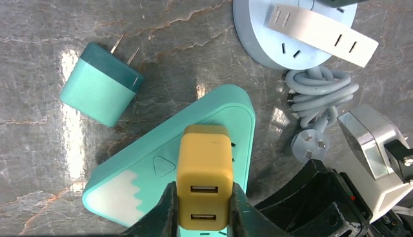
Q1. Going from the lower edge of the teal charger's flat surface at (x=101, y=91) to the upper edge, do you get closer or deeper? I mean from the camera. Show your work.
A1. Normal (right, down, forward): [0.31, 0.27, -0.91]
Result: closer

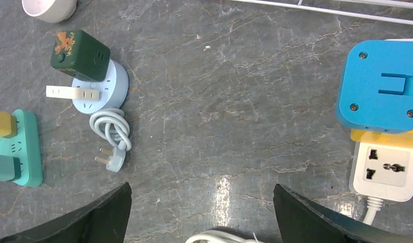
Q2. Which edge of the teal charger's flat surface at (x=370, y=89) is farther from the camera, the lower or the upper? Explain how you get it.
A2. Normal (right, down, forward): [-0.33, -0.23, -0.92]
Result: the upper edge

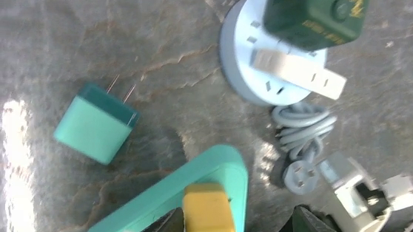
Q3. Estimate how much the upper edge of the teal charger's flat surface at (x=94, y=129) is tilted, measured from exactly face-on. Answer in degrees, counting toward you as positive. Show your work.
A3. Normal (right, down, forward): [0.39, 0.09, -0.92]
Result: 7

